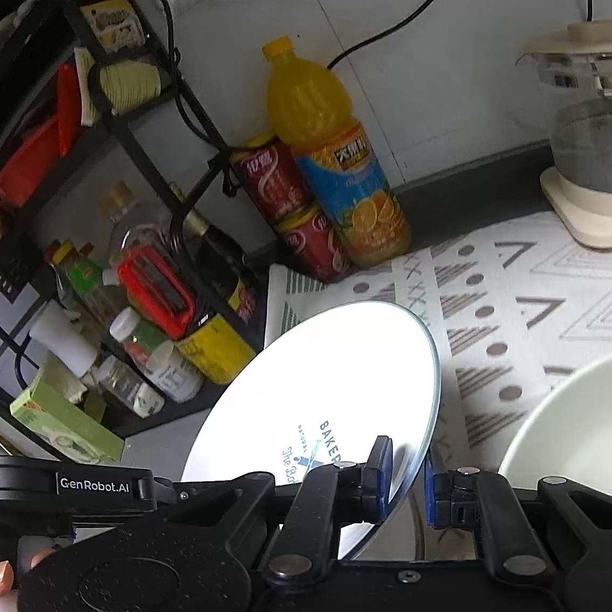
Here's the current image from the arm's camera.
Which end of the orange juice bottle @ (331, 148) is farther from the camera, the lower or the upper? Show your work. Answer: Ends: upper (273, 41); lower (390, 259)
Axis, lower to upper (right, down, forward): [-0.52, -0.73, -0.45]
Result: Lower.
